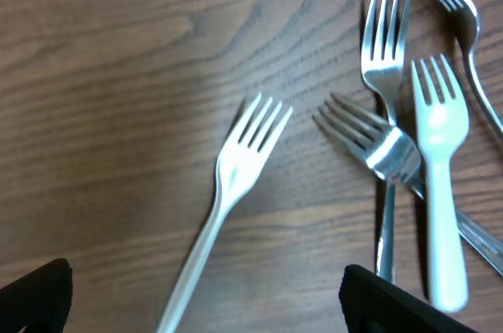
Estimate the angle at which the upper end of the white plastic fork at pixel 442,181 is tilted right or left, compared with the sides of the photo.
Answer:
1 degree left.
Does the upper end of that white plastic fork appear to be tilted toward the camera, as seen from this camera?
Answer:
Yes.
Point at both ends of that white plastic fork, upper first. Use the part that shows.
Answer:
439,55 and 445,311
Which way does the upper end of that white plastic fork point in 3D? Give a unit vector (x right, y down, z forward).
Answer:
x=-0.21, y=-0.92, z=-0.32
